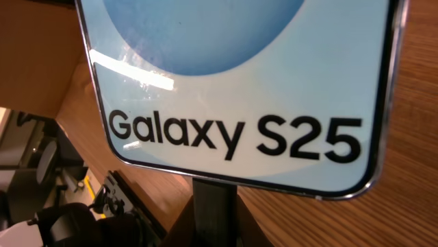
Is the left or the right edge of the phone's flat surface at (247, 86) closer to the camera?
the right edge
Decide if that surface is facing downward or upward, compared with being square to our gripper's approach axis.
upward
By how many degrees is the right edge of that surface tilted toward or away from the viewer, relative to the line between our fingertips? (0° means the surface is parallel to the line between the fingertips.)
22° toward the viewer
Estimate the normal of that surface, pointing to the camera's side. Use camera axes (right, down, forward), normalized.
x=-0.37, y=0.26, z=-0.89
